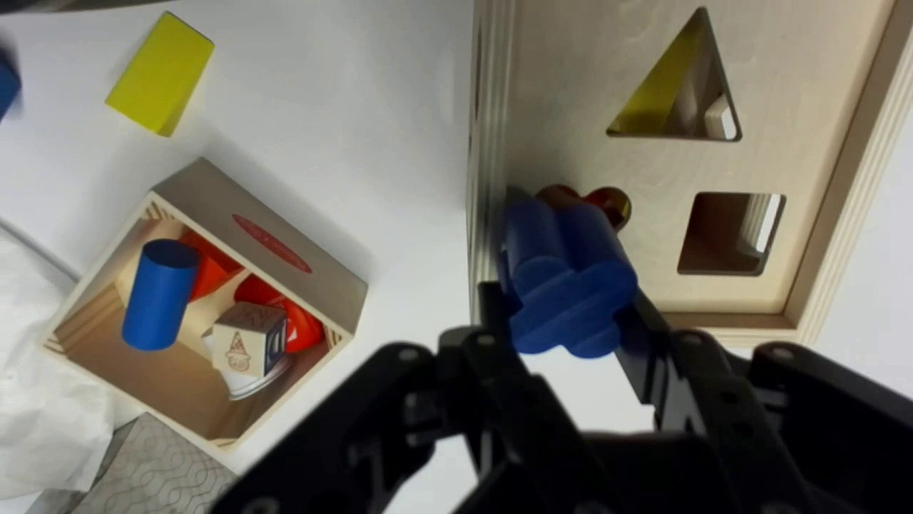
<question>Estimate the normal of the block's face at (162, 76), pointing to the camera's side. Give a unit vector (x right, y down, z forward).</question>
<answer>(0.16, 0.18, -0.97)</answer>
